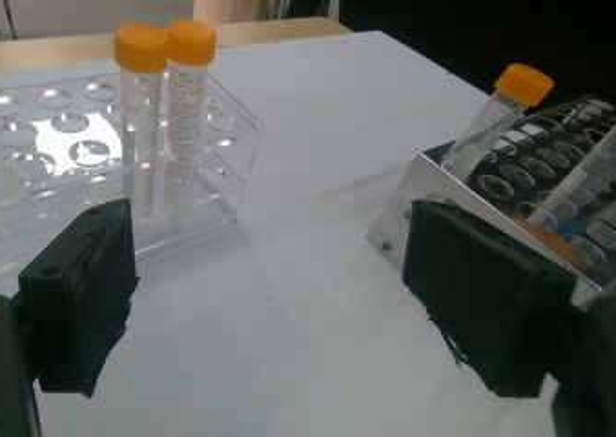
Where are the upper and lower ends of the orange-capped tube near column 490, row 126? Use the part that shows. column 536, row 70 and column 450, row 174
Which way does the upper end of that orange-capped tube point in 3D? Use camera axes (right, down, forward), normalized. [0.35, -0.66, -0.66]
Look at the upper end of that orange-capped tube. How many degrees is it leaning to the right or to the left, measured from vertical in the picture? 39° right
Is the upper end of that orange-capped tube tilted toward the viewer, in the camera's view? yep
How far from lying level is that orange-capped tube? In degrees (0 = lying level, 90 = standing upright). 88°
